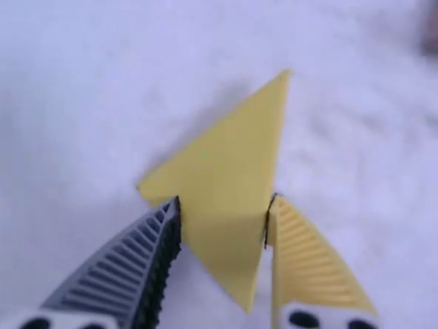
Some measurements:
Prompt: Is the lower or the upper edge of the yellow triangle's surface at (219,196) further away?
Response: the lower edge

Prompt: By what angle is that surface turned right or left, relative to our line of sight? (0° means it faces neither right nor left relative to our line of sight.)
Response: left by 13 degrees

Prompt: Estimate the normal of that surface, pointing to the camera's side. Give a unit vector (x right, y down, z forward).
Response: (-0.22, 0.28, -0.93)

